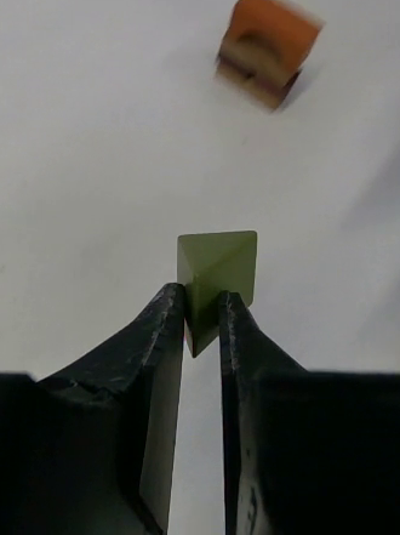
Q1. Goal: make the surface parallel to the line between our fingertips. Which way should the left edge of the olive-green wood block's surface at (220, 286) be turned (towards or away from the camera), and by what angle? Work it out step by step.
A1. Normal (right, down, forward): (0.76, 0.25, -0.61)
Line between the fingertips: (1.00, 0.01, -0.05)
Result: Turn it 52° away from the camera

